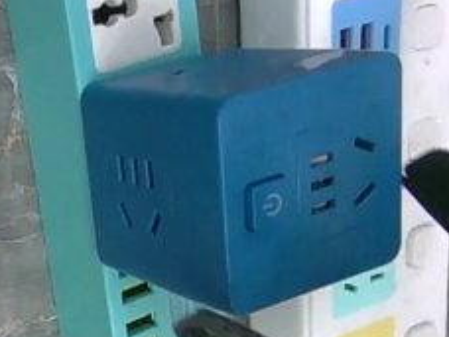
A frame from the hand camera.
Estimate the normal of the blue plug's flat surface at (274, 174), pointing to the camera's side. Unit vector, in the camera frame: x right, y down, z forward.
(0.68, 0.14, -0.72)

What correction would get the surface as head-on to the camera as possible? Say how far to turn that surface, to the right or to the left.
Turn it 46° to the left

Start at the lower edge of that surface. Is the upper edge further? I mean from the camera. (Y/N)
N

